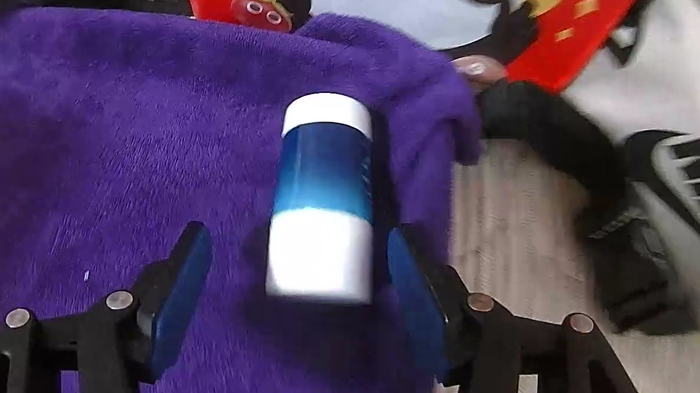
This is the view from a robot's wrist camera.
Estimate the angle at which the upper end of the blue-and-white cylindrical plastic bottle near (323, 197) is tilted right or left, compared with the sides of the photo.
4 degrees right
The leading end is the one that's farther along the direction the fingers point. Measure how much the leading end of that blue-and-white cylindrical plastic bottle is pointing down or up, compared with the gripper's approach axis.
43 degrees up
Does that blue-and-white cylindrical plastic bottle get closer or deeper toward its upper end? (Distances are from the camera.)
deeper
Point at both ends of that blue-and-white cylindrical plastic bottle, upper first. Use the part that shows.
(330, 93) and (315, 301)
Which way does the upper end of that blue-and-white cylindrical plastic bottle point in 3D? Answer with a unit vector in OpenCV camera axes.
x=0.03, y=-0.92, z=0.39
